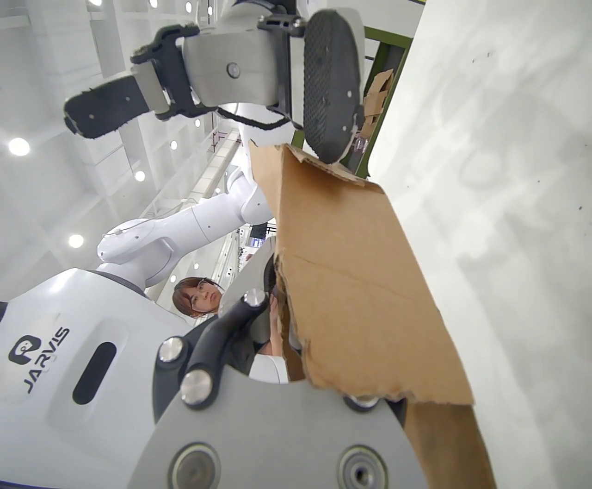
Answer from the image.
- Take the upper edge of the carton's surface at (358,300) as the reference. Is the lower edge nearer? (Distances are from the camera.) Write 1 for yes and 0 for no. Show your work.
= Normal (right, down, forward): x=0.28, y=-0.57, z=-0.78
Result: 1
